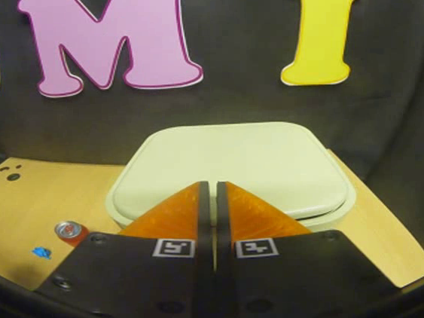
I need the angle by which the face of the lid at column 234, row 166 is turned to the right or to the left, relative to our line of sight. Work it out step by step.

Normal (right, down, forward): [-0.06, -0.81, -0.59]
Result: 1 degree to the left

